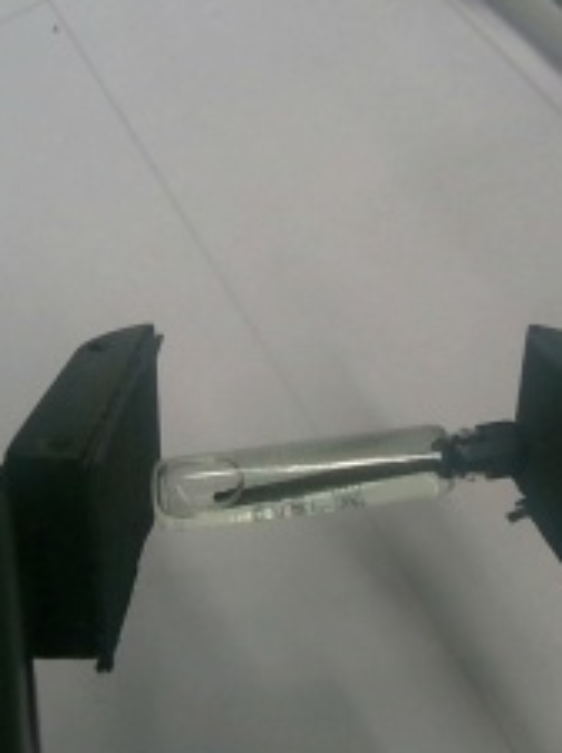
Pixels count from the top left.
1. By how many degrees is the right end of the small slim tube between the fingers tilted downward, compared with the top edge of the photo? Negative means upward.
-6
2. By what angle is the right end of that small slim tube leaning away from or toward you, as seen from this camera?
away by 2 deg
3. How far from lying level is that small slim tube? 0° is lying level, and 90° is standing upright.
5 deg
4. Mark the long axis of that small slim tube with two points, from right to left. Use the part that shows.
x=451, y=464 and x=154, y=498
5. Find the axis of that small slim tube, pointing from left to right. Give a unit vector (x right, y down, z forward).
[0.99, -0.11, 0.02]
